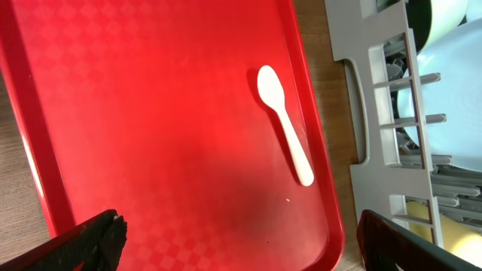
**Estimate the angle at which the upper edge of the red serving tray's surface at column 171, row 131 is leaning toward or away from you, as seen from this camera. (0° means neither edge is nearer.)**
Away by 4 degrees.

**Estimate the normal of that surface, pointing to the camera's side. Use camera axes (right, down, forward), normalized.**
(0.39, -0.05, -0.92)

